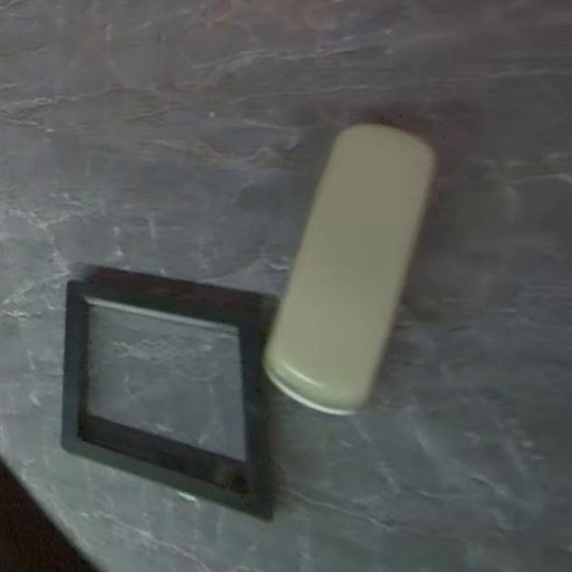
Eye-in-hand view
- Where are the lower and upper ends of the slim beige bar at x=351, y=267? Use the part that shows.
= x=315, y=409 and x=386, y=126
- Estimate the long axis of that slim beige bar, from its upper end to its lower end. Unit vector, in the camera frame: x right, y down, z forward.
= x=-0.30, y=0.92, z=-0.24
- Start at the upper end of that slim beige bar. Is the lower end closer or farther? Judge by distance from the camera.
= Closer.
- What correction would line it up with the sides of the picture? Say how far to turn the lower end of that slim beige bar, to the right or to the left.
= Turn it right by 14 degrees.
